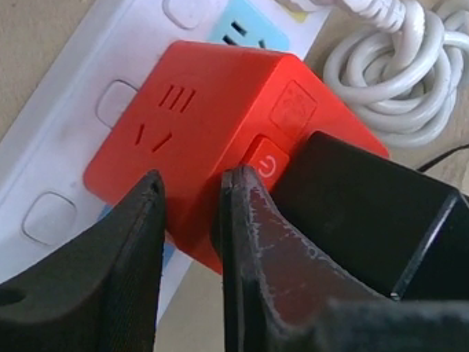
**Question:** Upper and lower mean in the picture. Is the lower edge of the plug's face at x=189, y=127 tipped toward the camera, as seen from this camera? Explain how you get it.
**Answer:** Normal (right, down, forward): (-0.65, -0.42, -0.64)
Result: Yes

